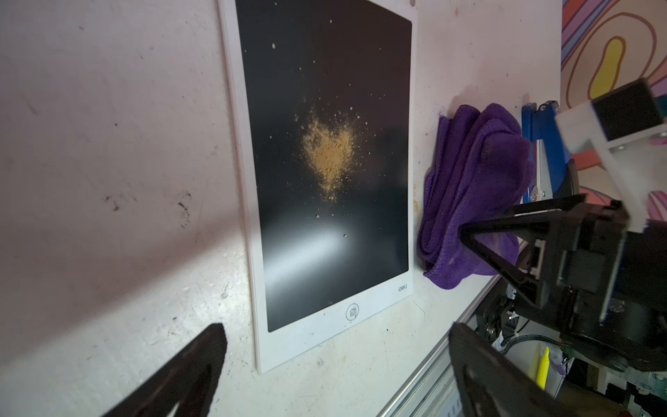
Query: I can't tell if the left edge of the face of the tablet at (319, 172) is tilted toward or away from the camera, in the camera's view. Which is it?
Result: toward
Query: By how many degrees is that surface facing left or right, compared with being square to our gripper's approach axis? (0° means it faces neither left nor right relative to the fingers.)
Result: 35 degrees right
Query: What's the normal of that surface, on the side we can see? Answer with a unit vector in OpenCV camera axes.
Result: [0.55, 0.12, -0.83]
